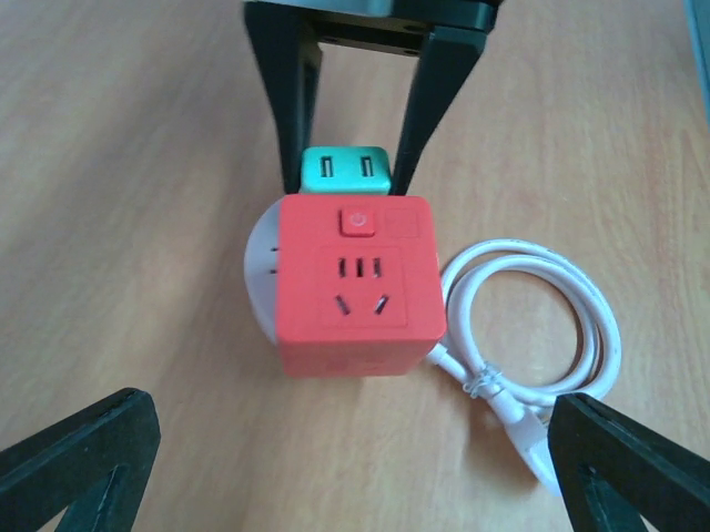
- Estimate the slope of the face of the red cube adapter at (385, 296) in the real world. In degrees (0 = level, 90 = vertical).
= 2 degrees
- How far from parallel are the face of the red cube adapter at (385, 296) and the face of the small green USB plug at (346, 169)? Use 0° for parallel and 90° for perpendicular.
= 3 degrees
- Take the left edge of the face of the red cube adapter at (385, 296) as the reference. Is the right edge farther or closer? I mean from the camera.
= farther
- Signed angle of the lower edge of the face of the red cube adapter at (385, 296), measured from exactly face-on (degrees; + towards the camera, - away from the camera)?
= 21
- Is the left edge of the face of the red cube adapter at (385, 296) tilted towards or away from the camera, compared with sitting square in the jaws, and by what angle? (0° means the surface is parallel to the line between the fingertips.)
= towards by 6 degrees
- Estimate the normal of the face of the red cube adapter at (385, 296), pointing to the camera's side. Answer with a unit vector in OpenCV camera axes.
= (0.11, -0.42, -0.90)
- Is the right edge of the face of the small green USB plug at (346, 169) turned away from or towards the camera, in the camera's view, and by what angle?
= away by 7 degrees
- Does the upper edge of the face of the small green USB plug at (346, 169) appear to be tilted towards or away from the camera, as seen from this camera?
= away
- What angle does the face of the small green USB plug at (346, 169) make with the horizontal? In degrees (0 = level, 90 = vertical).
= 1 degree
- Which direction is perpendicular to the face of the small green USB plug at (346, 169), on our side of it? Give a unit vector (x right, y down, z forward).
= (0.10, -0.46, -0.88)
